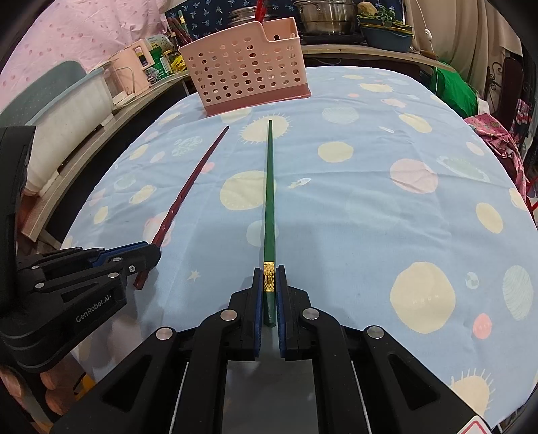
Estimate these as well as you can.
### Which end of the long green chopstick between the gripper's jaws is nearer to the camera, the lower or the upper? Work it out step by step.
Ends: upper column 270, row 120; lower column 269, row 327
Axis, lower to upper (right, down, forward): (0.00, -0.77, 0.64)
Result: Lower

